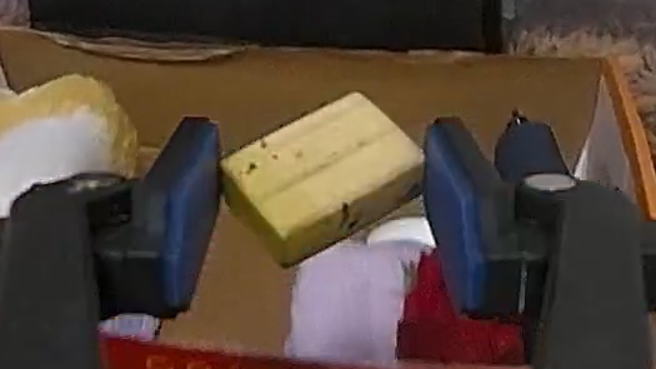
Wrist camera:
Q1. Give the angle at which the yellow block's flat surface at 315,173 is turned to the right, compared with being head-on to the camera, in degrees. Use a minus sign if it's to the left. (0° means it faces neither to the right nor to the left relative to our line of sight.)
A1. 2

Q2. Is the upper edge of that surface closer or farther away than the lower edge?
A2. Farther away

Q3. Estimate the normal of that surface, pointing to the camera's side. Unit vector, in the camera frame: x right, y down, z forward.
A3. [0.04, -0.60, -0.80]

